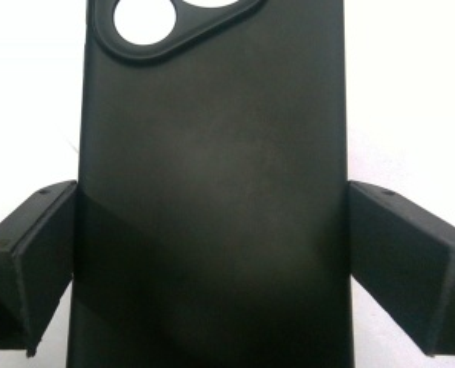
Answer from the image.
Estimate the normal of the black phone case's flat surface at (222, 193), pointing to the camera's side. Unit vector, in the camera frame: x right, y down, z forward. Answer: x=0.15, y=-0.10, z=-0.98
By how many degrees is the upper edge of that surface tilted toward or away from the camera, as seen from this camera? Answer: away by 4°
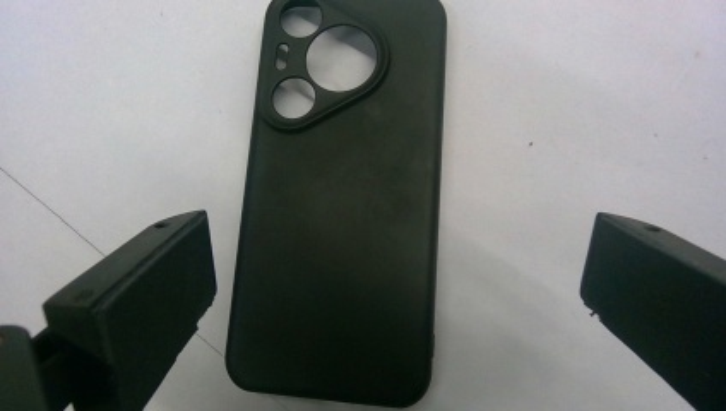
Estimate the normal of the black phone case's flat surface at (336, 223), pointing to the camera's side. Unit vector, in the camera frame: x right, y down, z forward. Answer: x=-0.10, y=-0.15, z=-0.98
